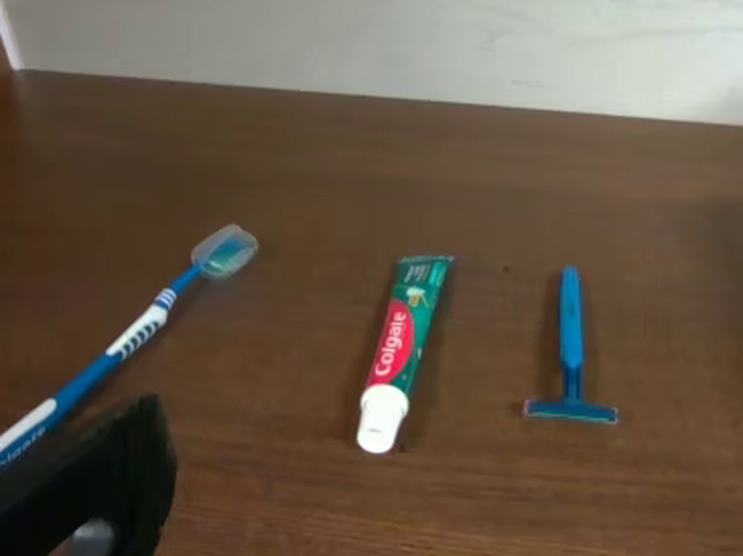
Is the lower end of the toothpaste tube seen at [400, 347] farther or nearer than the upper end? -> Nearer.
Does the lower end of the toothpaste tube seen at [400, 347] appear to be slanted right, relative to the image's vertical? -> No.
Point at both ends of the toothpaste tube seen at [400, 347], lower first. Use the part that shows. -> [369, 451] and [428, 250]
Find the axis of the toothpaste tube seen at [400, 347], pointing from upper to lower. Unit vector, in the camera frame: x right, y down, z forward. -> [-0.22, 0.57, -0.79]
